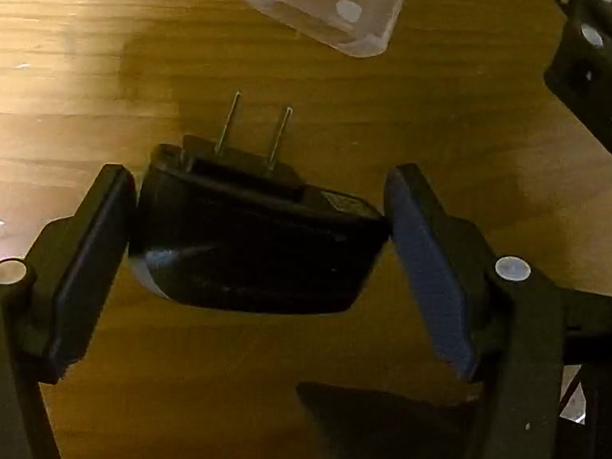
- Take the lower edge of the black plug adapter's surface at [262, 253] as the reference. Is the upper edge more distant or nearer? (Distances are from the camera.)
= Nearer.
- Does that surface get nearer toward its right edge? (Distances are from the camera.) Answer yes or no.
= No.
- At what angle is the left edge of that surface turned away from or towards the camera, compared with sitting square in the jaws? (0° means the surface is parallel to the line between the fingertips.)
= 8 deg towards the camera.
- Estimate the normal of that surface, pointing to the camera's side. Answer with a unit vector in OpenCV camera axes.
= [0.25, 0.47, -0.84]
